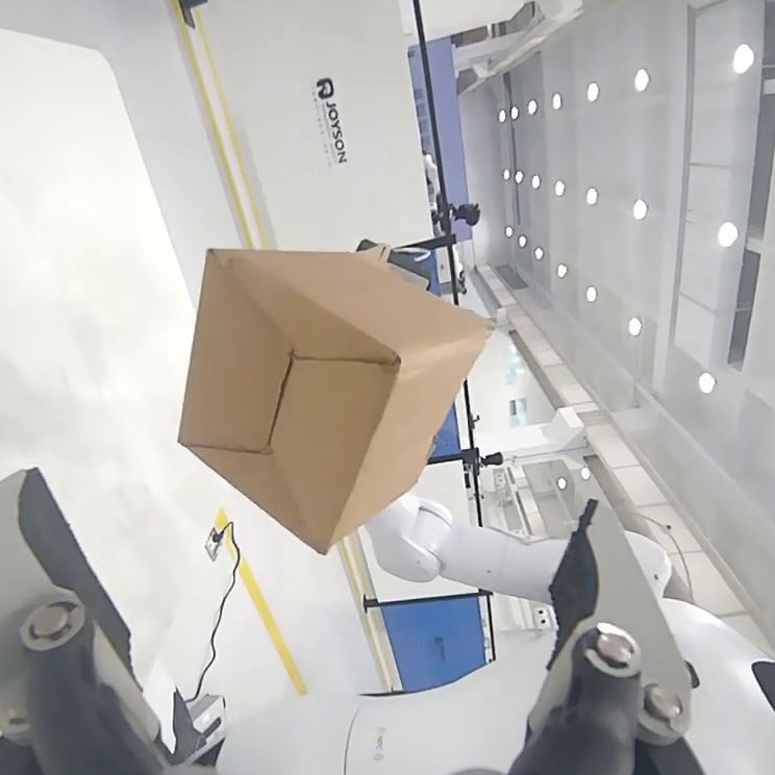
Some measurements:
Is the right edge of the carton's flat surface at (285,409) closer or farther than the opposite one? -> Closer
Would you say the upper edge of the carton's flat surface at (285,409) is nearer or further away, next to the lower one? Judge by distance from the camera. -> Nearer
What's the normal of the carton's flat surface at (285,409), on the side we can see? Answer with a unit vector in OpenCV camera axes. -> [-0.51, 0.16, -0.84]
